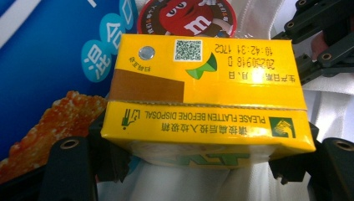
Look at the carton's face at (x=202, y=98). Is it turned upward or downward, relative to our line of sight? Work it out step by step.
Normal (right, down, forward): x=-0.04, y=-0.33, z=-0.94
Result: Up.
